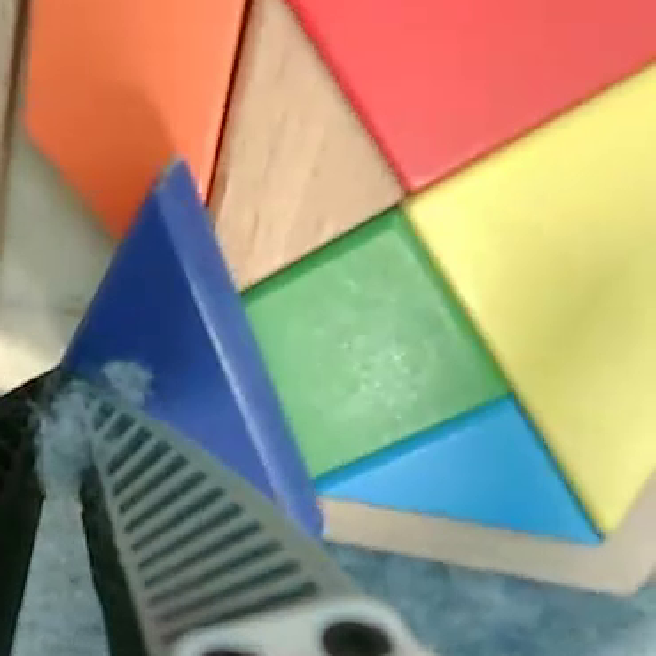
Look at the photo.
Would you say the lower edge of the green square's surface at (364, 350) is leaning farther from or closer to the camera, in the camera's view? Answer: Farther.
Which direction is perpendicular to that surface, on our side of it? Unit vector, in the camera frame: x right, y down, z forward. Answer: (0.19, 0.50, -0.84)
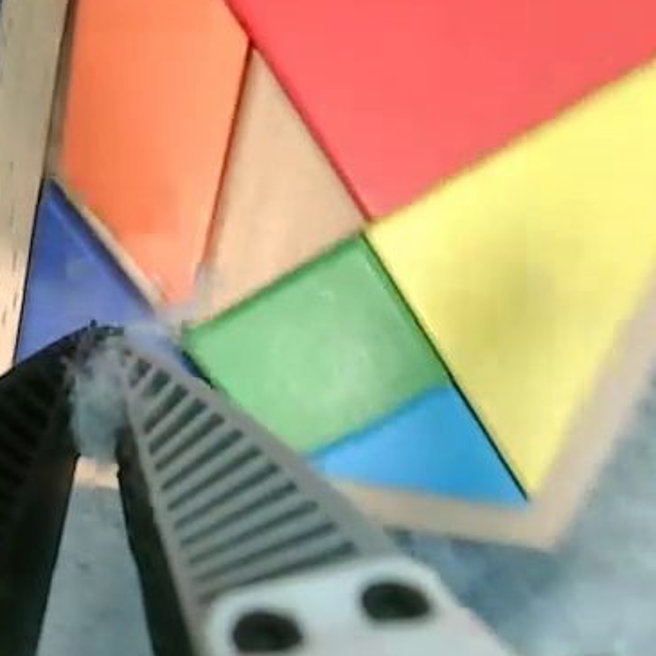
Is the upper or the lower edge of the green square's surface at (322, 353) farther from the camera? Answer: Lower.
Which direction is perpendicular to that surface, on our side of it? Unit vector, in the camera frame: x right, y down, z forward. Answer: (0.25, 0.49, -0.83)
